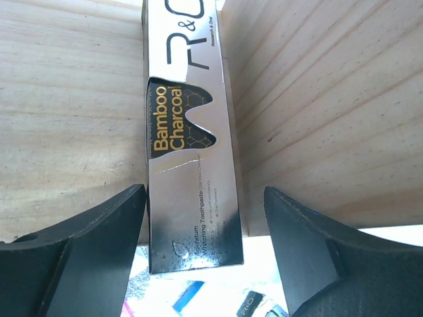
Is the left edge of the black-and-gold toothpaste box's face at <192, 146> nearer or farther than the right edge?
nearer
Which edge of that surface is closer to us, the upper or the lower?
lower
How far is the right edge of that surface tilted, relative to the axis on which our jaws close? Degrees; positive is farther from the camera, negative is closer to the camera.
16
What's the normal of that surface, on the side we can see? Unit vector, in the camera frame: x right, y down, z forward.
(0.29, -0.33, -0.90)
